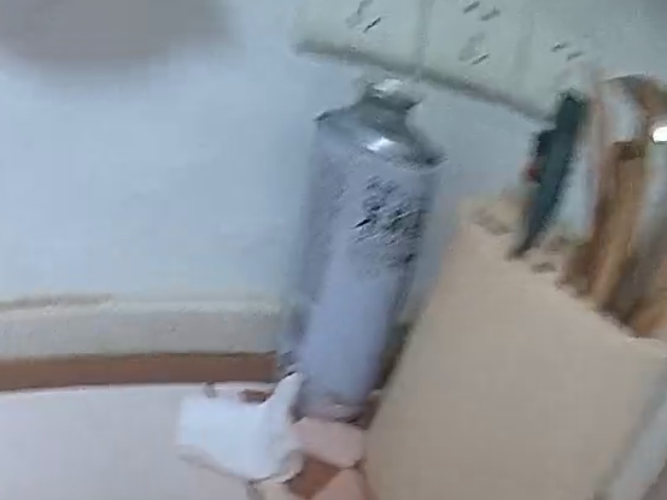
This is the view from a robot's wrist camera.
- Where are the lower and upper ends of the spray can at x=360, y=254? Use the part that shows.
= x=321, y=420 and x=385, y=88
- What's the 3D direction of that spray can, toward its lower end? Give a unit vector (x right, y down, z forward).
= x=-0.22, y=0.91, z=0.36
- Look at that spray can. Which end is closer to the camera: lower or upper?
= The upper end.
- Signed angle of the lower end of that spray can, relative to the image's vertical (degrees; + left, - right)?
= 11
